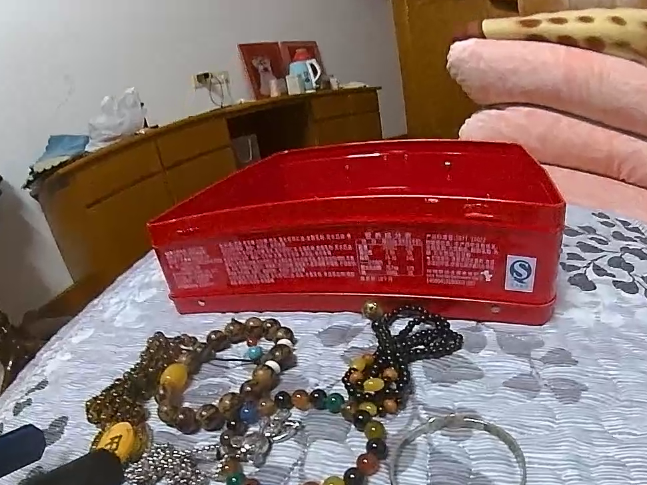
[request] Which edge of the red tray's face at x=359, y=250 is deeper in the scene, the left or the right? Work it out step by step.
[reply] Normal (right, down, forward): [-0.31, 0.37, -0.88]
Result: the left edge
